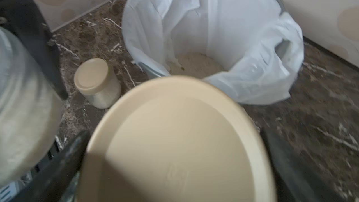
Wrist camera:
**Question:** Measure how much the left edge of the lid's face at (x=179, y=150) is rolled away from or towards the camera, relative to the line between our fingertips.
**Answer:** 5 deg away

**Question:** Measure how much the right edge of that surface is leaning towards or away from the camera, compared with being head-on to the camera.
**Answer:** 4 deg towards

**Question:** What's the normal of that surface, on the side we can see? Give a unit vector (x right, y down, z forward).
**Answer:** [-0.07, -0.12, -0.99]

